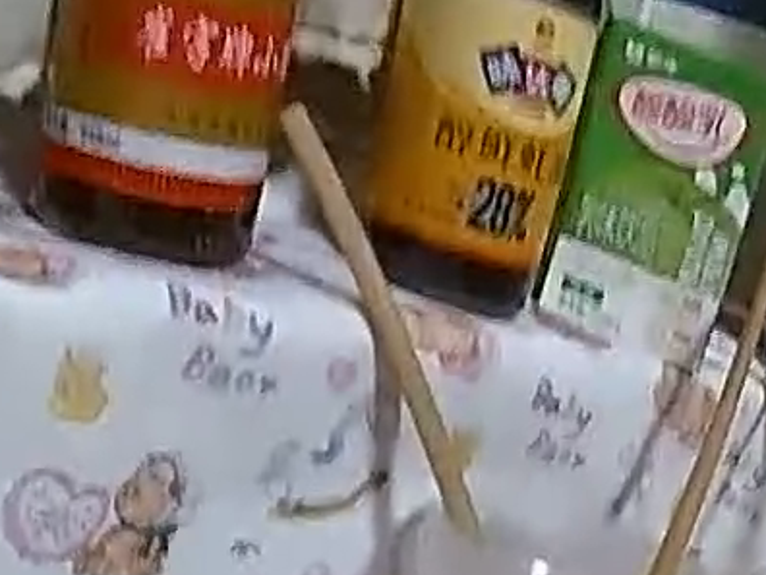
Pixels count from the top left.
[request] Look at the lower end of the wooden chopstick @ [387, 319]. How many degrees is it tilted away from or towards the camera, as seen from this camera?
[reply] Away from the camera by 3°.
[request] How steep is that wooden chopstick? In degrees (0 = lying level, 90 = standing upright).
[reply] 50°.
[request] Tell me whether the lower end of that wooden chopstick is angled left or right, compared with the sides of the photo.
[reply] Right.
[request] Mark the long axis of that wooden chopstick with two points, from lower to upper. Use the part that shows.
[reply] [473, 538] and [285, 107]
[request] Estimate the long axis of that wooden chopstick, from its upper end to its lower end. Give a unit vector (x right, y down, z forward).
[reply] [0.40, 0.92, 0.03]
